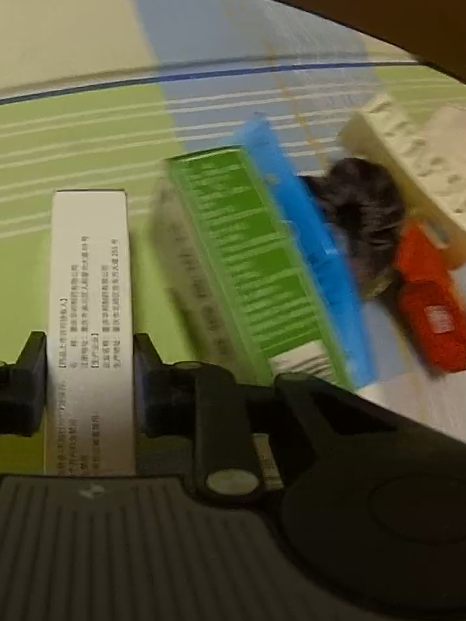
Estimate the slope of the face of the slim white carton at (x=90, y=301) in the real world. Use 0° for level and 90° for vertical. 3 degrees
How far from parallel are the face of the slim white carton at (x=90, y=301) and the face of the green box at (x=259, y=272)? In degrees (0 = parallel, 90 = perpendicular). 2 degrees
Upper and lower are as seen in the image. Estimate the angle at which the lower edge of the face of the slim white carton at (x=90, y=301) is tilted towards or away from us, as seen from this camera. 17 degrees towards
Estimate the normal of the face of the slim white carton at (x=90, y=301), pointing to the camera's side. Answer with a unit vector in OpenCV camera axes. (0.25, -0.27, -0.93)
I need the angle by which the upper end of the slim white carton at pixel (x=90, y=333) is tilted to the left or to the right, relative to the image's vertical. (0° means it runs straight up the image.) 2 degrees left
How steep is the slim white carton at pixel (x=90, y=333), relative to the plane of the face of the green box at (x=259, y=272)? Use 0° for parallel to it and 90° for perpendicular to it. 2 degrees
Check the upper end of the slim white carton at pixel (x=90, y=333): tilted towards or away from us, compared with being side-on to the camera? away
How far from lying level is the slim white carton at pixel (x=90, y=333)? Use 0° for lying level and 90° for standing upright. 0 degrees
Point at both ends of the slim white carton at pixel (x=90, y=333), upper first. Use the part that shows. (x=86, y=189) and (x=95, y=475)
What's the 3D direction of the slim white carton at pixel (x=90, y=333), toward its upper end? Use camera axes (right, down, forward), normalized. (-0.13, -0.96, 0.23)
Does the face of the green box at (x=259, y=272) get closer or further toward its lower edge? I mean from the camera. closer
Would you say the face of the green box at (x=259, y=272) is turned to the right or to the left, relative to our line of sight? right
